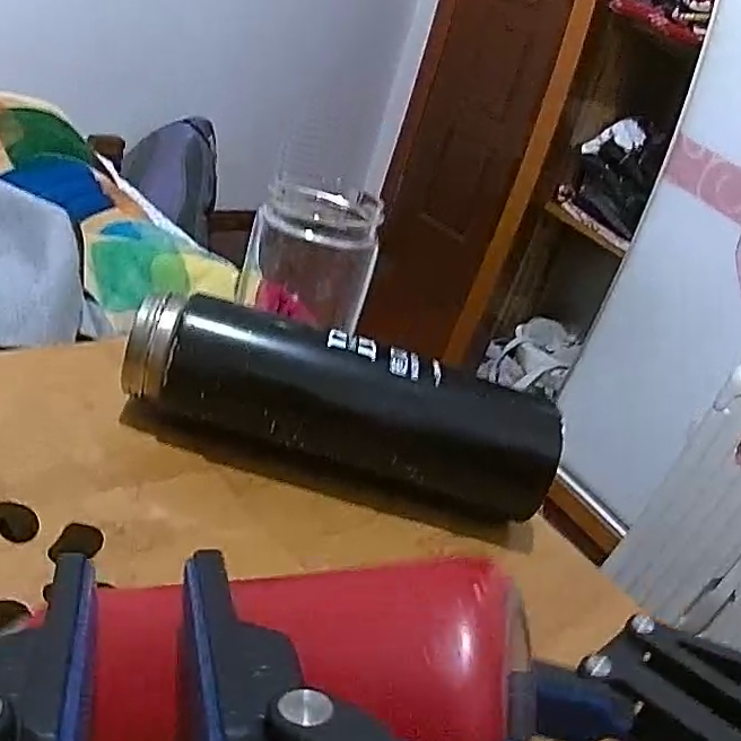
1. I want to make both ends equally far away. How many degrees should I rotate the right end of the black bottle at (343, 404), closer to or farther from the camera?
Turn it 8° closer to the camera
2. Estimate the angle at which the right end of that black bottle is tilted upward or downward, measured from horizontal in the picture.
18° down
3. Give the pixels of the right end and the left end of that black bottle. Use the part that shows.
(554, 476) and (129, 335)
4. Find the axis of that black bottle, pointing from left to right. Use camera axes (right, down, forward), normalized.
[0.94, 0.31, 0.15]
